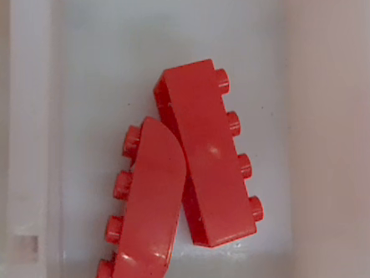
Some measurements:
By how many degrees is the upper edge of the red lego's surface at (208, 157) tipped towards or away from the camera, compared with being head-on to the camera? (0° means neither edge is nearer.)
6 degrees away
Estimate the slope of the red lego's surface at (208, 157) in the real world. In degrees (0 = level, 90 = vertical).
1 degree
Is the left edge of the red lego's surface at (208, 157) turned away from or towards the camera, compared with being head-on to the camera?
towards
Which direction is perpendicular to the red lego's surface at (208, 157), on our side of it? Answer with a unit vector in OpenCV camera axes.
(0.18, -0.13, -0.98)
